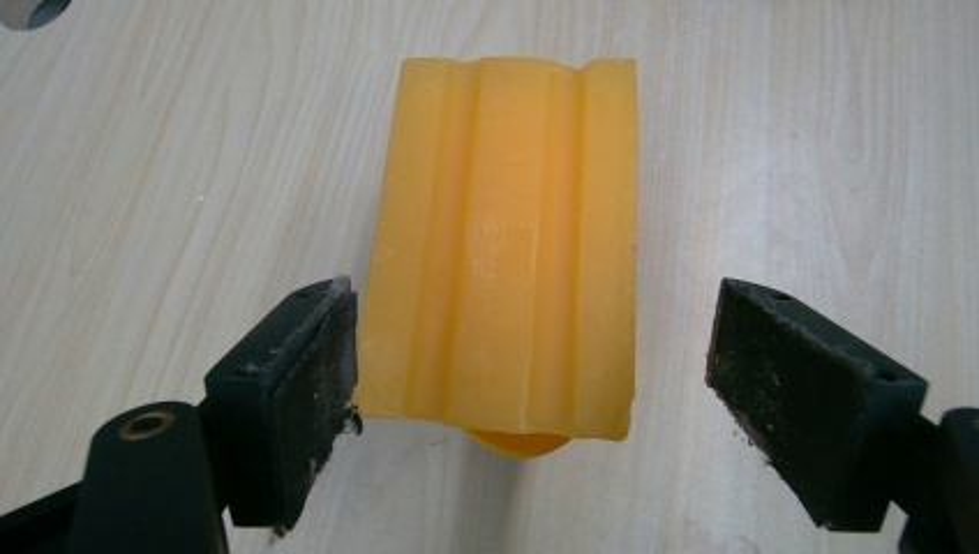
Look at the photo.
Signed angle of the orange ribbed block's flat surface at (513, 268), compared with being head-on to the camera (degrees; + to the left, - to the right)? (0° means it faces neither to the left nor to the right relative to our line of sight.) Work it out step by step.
Normal (right, down, forward): [-0.10, -0.29, -0.95]
Result: 3

